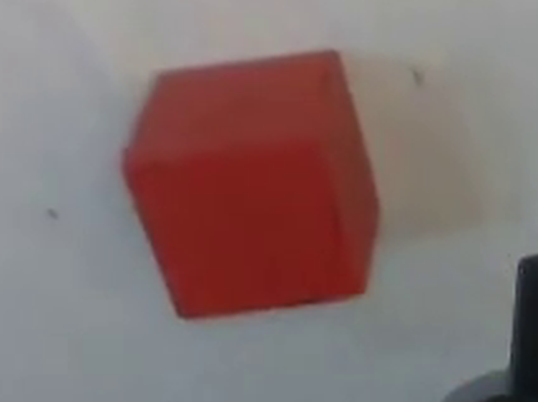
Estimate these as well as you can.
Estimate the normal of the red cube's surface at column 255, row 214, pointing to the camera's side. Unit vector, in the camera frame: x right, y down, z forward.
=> (-0.16, 0.51, -0.85)
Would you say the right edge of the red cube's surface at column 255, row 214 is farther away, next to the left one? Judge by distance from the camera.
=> no
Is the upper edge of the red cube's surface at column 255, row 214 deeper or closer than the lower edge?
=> closer
